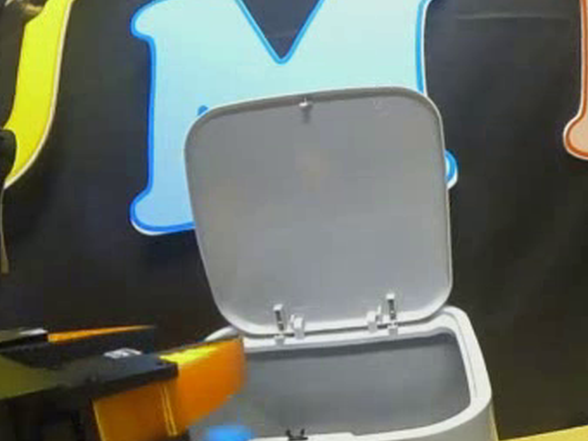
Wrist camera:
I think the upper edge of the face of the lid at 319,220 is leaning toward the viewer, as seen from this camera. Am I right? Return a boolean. true
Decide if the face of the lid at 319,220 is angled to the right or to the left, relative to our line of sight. to the left
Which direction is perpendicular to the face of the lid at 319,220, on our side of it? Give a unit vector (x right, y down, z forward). x=-0.22, y=0.25, z=-0.94
